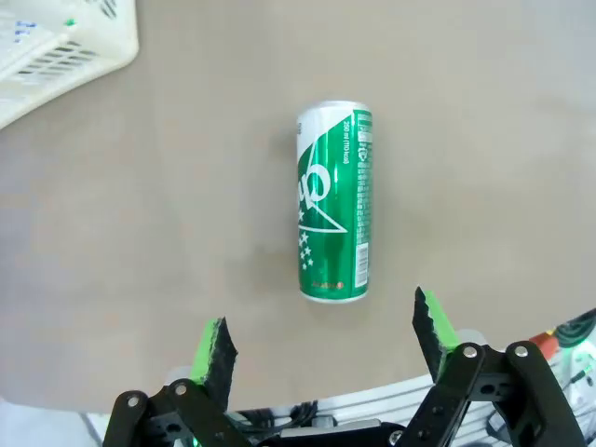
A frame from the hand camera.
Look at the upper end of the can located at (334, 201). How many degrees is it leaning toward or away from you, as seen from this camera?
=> 6 degrees toward.
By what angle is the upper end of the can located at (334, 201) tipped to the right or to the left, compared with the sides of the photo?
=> 2 degrees right.
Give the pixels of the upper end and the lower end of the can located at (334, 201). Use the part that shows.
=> (337, 100) and (330, 302)
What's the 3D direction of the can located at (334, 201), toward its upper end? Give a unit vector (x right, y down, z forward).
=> [0.02, -0.99, -0.17]
